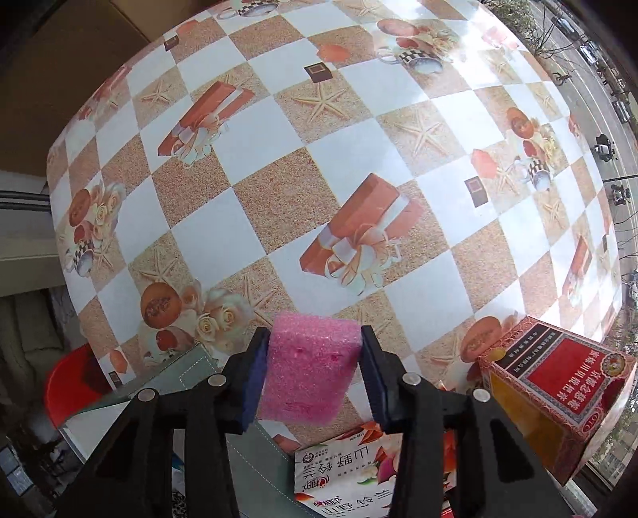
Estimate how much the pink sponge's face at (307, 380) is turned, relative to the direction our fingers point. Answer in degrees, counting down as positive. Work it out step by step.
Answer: Normal (right, down, forward): [0.01, 0.29, -0.96]
Fingers: [-0.04, -0.21, 0.98]
Result: 4
